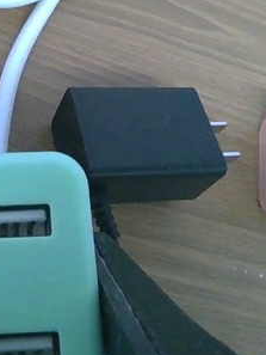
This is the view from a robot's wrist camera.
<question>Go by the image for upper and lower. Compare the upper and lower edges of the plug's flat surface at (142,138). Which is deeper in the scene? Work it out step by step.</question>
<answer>Normal (right, down, forward): x=0.40, y=-0.41, z=-0.82
Result: upper</answer>
